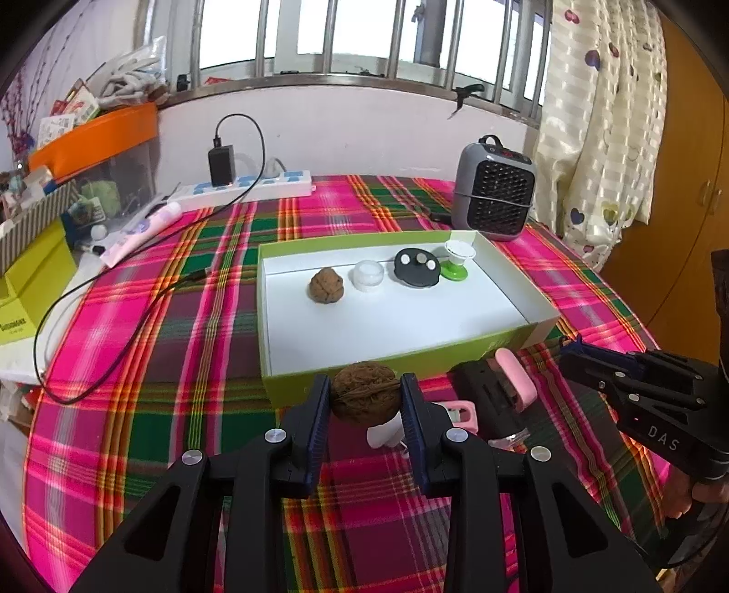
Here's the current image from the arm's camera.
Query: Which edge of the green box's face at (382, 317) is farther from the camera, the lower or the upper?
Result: Upper.
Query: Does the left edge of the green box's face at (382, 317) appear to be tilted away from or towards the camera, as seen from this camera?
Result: Towards.
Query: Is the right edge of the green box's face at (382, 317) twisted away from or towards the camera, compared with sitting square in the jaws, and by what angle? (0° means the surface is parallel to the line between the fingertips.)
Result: Away by 4°.
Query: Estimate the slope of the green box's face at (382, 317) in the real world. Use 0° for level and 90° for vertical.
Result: 1°.
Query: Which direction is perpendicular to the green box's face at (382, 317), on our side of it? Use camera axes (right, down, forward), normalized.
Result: [0.08, -0.75, -0.66]
